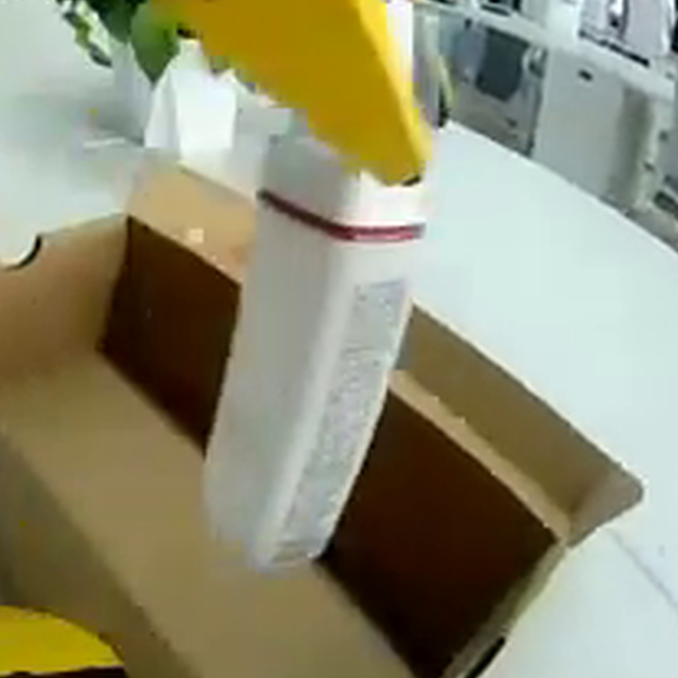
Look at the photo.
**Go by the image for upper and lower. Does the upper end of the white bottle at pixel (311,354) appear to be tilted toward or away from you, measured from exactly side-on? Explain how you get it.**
Ends: upper (350,137); lower (243,564)
Axis, lower to upper (right, down, forward): x=0.24, y=-0.88, z=-0.40
Result: Toward

